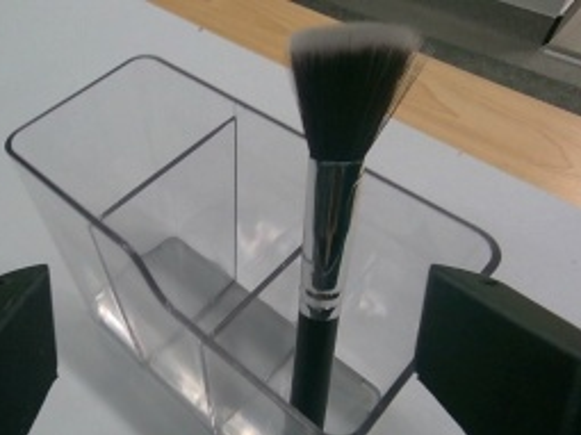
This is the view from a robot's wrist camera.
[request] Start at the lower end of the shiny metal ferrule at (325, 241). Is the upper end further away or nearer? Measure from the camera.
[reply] nearer
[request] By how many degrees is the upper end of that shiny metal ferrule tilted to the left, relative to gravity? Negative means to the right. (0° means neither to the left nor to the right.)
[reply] 8
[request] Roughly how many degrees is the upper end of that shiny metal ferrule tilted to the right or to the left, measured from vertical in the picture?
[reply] 5° right
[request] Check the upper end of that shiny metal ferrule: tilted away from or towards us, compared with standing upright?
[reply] away
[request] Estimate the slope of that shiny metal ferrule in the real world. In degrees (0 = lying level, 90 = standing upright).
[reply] 66°
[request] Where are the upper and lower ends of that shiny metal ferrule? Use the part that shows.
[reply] (332, 161) and (317, 318)
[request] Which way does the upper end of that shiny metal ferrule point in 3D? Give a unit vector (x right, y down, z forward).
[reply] (0.04, -0.90, -0.44)
